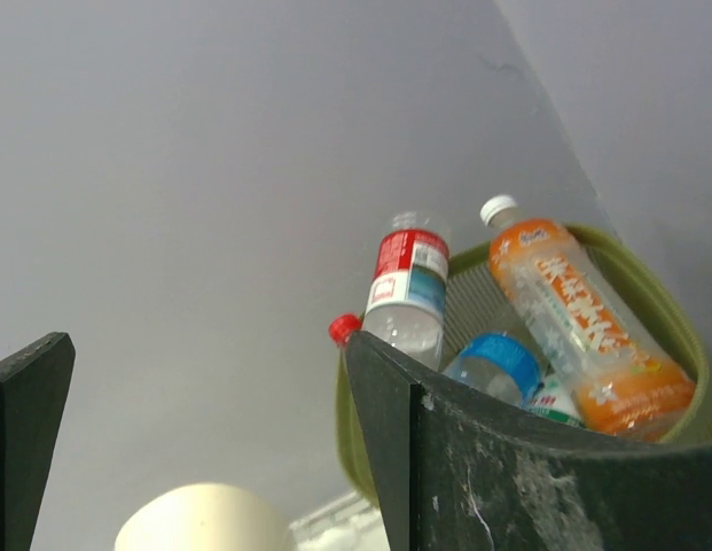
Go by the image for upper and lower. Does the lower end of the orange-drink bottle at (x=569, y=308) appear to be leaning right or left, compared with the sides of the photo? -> right
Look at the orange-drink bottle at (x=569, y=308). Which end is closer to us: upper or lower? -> lower
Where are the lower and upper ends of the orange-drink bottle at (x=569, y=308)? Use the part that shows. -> (x=658, y=439) and (x=495, y=197)
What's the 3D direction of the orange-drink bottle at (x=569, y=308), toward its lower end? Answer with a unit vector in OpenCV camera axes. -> x=0.26, y=0.76, z=-0.59
